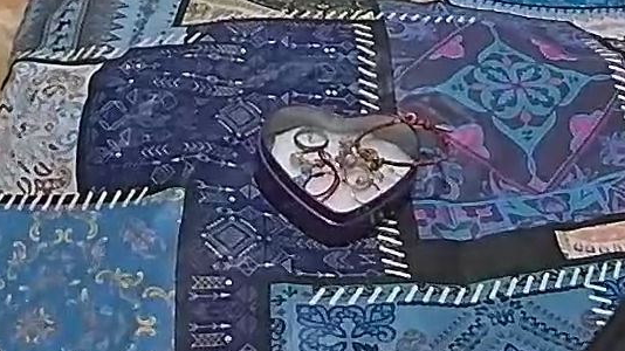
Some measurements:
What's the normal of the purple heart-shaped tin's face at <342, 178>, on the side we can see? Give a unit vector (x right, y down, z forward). (0.08, -0.63, -0.77)
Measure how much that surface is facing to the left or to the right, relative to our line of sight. 8° right.
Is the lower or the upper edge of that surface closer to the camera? Lower.
